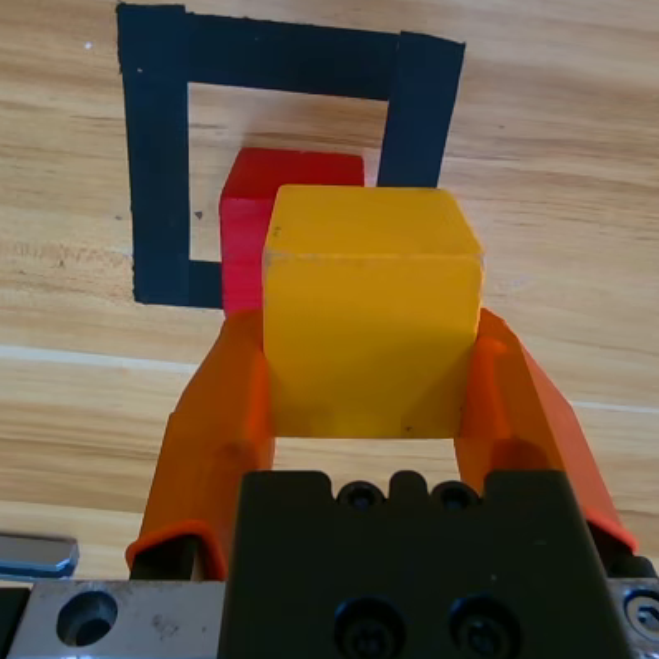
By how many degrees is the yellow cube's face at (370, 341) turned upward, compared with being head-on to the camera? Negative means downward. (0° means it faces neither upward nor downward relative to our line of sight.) -31
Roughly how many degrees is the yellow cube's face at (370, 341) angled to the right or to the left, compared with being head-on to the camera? 6 degrees to the right
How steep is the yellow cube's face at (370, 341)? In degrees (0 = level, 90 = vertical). 6 degrees
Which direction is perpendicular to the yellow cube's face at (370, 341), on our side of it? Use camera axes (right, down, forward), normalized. (0.03, 0.50, -0.87)
